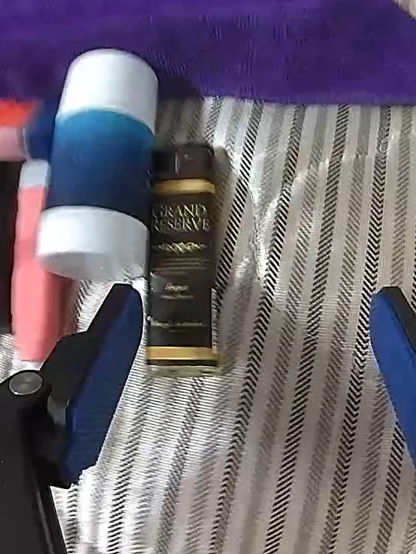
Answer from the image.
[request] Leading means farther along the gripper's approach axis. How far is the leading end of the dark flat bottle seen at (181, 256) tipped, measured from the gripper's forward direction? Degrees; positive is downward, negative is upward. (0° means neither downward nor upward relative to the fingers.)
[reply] -48
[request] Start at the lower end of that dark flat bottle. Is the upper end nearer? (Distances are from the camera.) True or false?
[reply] False.
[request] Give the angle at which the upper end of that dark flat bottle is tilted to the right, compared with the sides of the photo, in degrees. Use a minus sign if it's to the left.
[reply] 3
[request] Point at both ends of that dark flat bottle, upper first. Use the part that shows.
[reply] (188, 140) and (178, 371)
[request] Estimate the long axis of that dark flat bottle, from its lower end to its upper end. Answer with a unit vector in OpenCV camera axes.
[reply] x=0.03, y=-0.97, z=0.25
